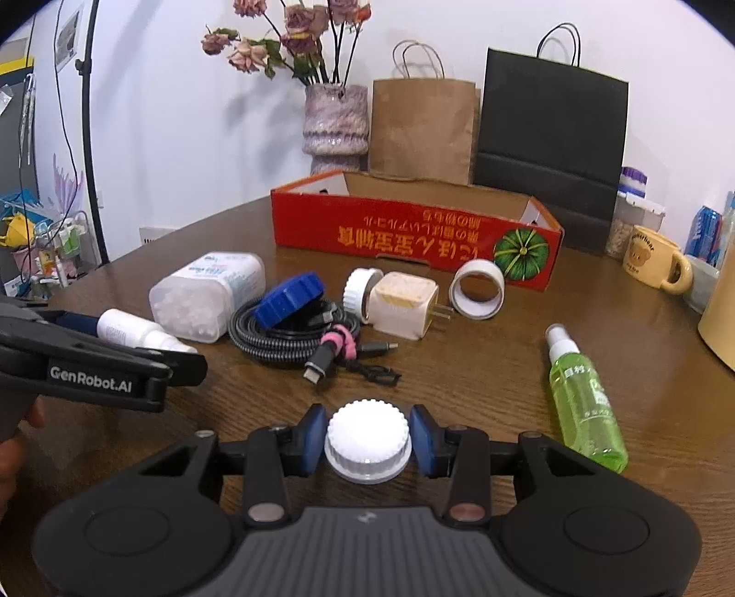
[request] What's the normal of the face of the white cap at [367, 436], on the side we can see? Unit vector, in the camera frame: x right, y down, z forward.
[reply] x=-0.01, y=-0.85, z=-0.52
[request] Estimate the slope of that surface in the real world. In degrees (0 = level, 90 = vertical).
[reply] 4°
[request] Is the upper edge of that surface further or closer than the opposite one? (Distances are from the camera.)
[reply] further
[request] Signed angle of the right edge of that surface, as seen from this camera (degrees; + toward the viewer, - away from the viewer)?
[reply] 1
